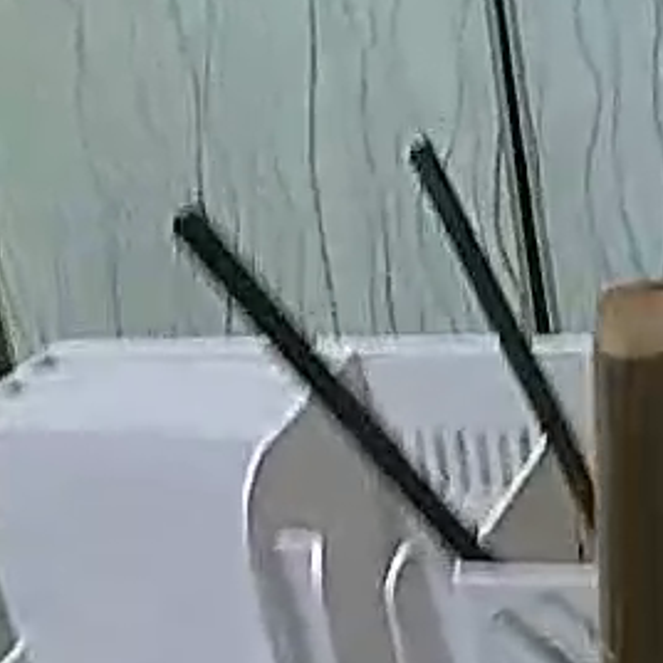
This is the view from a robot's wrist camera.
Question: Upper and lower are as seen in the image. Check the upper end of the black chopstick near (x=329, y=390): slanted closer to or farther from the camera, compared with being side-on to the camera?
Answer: Closer.

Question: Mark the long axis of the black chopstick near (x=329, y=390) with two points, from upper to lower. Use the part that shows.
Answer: (x=178, y=212) and (x=483, y=566)

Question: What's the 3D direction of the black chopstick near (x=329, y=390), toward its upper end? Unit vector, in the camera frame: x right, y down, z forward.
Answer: x=-0.64, y=-0.75, z=-0.17

